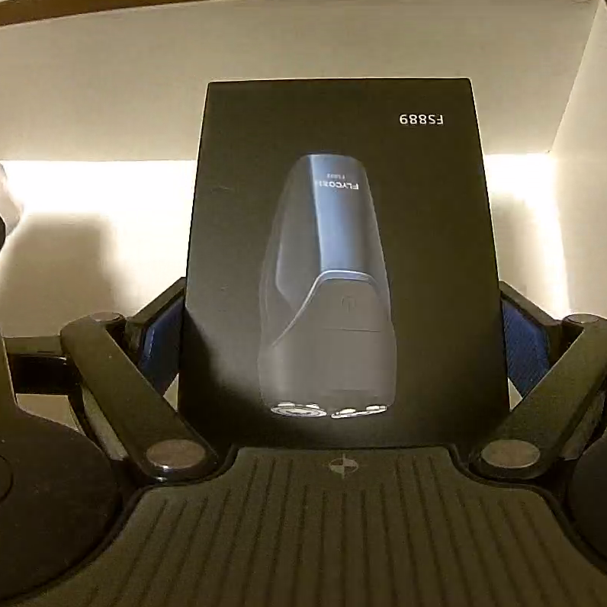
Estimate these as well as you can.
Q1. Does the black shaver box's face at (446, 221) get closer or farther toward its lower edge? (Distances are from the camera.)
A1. closer

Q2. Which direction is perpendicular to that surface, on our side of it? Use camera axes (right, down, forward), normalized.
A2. [-0.07, -0.25, -0.97]

